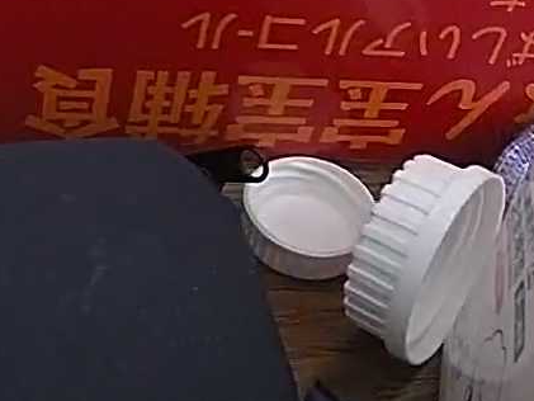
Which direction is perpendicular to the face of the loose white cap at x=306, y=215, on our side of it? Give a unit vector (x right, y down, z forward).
[0.17, -0.56, -0.81]
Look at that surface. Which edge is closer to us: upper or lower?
The lower edge.
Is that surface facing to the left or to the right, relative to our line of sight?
To the right.
